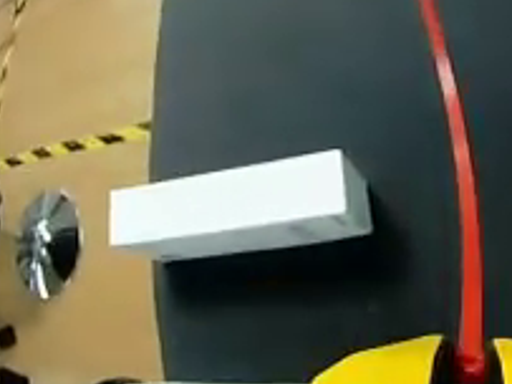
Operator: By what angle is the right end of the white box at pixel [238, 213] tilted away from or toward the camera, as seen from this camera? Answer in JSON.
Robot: {"direction": "toward", "degrees": 25}
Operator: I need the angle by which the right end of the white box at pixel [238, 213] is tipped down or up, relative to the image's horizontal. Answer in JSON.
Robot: {"direction": "up", "degrees": 8}
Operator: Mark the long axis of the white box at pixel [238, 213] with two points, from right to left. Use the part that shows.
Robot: [367, 194] and [110, 228]
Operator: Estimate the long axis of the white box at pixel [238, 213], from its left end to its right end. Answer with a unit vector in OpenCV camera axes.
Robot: (0.92, -0.14, -0.36)
